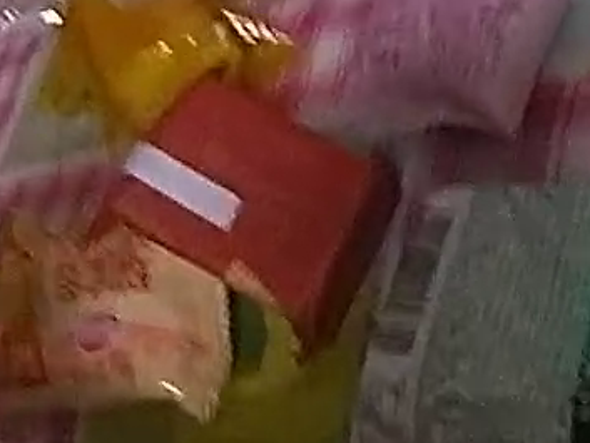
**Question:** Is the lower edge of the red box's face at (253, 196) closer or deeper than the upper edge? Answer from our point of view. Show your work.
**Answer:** Normal (right, down, forward): (-0.22, -0.24, -0.94)
Result: Closer

